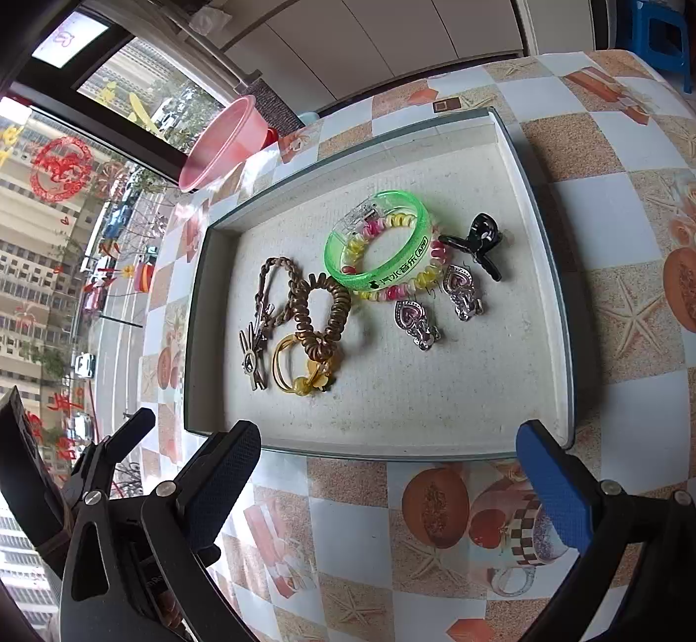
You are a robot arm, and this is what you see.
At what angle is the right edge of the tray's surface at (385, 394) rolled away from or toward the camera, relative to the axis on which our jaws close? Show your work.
Normal (right, down, forward): (-0.53, -0.23, -0.82)
Line between the fingertips: (0.99, 0.00, -0.13)
Result: Toward the camera by 25 degrees

